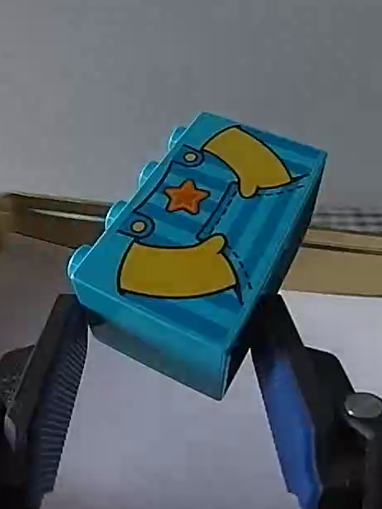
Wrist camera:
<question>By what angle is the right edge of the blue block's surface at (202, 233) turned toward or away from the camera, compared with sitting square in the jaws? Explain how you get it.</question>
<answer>Normal (right, down, forward): [0.07, -0.50, -0.86]
Line between the fingertips: [1.00, 0.00, 0.05]
Result: 1 degree away from the camera</answer>
